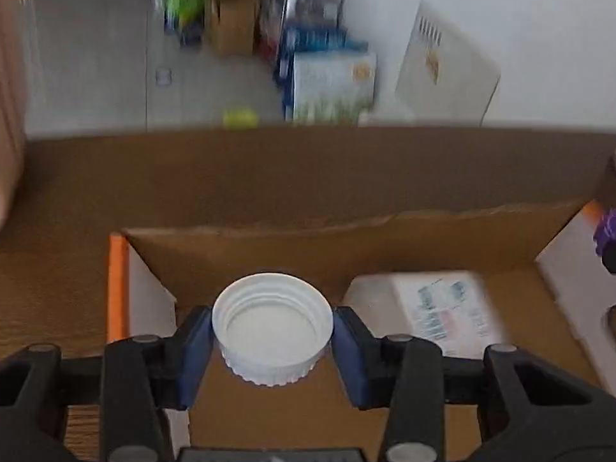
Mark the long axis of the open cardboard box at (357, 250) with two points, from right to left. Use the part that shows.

(584, 228) and (127, 263)

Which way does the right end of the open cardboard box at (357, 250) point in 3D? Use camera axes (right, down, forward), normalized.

x=0.95, y=-0.05, z=0.32

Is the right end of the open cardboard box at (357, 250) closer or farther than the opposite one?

Farther.

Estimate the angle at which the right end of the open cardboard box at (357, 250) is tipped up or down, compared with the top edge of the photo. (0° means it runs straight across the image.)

Up by 4 degrees.

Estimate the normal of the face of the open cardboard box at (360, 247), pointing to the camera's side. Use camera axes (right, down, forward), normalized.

x=0.27, y=0.68, z=-0.68

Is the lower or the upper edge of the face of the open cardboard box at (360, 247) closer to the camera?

Upper.

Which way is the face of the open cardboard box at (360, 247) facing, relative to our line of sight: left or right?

Right.

